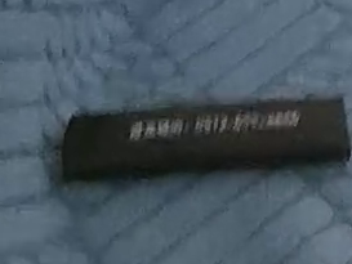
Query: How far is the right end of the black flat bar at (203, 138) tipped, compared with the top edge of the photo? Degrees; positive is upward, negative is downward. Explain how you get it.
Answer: Ends: right (350, 130); left (56, 149)
Result: 4
